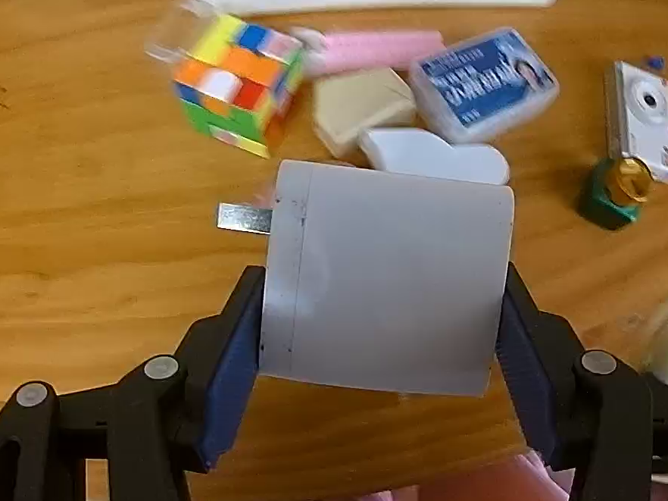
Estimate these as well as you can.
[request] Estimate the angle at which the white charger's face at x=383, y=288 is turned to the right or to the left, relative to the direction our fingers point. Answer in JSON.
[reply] {"direction": "right", "degrees": 2}
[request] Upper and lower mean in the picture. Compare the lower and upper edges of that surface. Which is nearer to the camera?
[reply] The upper edge.
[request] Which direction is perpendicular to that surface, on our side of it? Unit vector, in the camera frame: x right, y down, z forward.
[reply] [-0.05, 0.12, -0.99]
